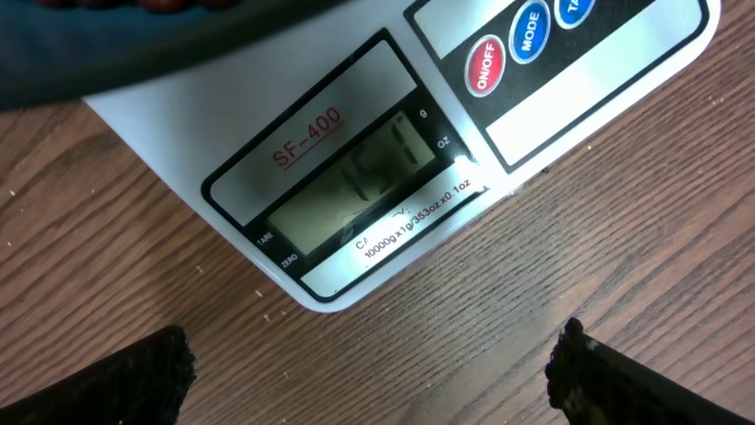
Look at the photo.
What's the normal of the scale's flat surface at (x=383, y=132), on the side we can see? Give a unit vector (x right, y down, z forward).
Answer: [0.10, 0.40, -0.91]
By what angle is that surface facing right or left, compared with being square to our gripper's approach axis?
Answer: right by 6°
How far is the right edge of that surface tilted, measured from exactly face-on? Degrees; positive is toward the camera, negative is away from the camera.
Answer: -7
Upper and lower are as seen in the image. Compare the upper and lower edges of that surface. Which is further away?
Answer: lower
